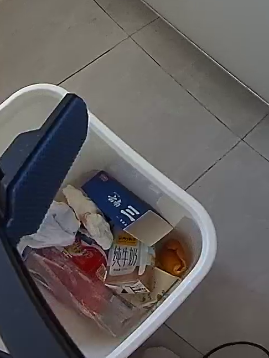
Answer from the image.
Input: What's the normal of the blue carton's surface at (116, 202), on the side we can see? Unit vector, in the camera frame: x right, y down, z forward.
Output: (-0.41, -0.55, -0.73)
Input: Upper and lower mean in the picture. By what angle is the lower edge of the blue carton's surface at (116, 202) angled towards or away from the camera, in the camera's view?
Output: 34° towards.
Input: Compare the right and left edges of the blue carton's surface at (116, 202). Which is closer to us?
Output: Right.
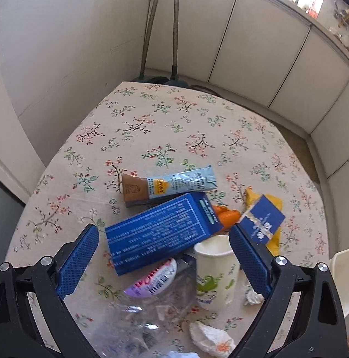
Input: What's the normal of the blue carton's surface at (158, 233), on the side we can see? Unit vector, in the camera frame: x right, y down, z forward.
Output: (0.08, -0.46, -0.89)
